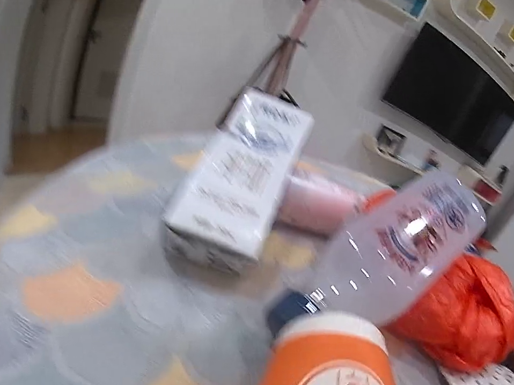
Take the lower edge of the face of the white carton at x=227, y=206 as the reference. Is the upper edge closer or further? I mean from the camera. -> further
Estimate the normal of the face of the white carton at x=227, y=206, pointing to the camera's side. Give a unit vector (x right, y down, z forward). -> [0.28, -0.62, -0.74]
